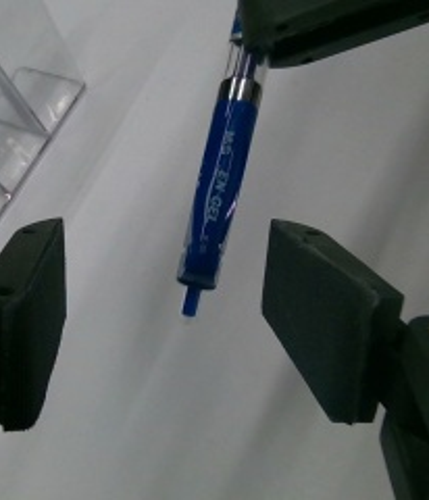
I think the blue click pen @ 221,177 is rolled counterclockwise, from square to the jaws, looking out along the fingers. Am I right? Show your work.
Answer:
Ends: upper 257,20; lower 188,316
Axis, lower to upper (right, down, forward): x=0.23, y=-0.97, z=-0.11
Fingers: x=-0.16, y=-0.30, z=0.94
Result: No
